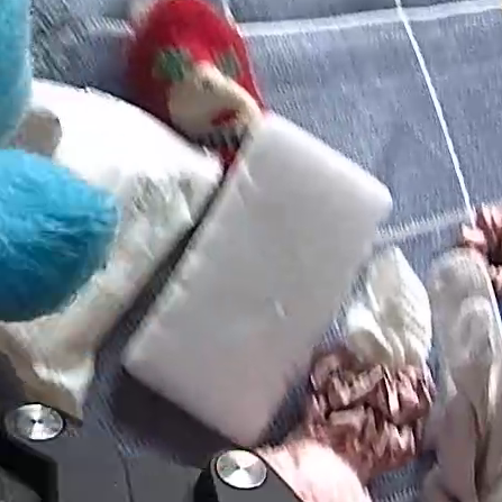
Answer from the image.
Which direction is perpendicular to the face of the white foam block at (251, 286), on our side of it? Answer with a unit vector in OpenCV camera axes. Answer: [0.29, 0.08, -0.95]
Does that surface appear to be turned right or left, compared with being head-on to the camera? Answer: Right
